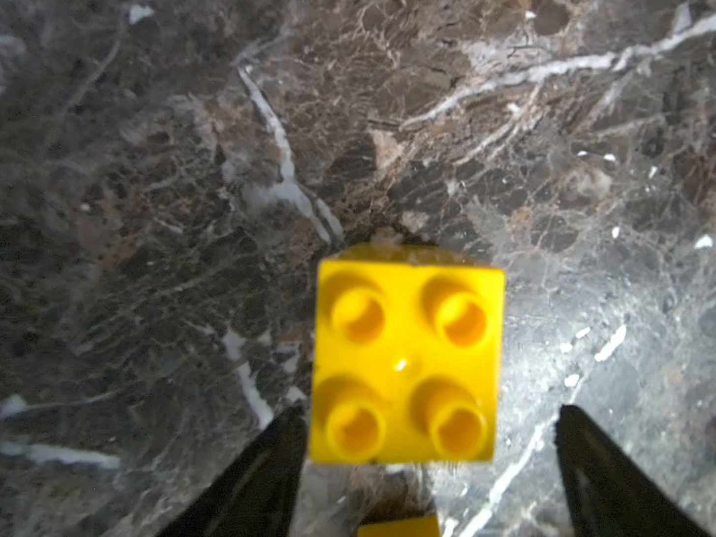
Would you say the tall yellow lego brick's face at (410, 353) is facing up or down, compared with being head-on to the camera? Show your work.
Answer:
Normal (right, down, forward): [-0.11, 0.11, -0.99]
Result: Down.
